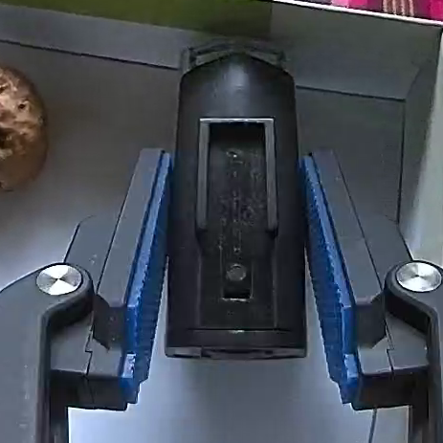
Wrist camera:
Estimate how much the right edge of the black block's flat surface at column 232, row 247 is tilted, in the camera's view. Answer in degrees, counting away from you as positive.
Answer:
-7
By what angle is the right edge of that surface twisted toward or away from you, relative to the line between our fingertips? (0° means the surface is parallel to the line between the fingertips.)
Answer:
7° toward me.
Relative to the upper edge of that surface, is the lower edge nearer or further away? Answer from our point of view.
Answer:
Nearer.
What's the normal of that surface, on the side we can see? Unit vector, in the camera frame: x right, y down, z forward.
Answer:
[-0.14, -0.22, -0.97]
